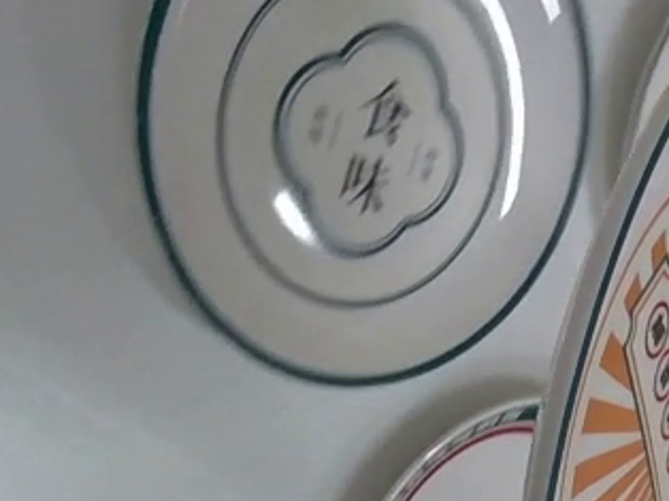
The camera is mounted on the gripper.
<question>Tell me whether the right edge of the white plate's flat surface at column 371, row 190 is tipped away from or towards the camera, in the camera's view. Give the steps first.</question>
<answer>Normal (right, down, forward): x=0.49, y=0.32, z=-0.81
Result: away</answer>
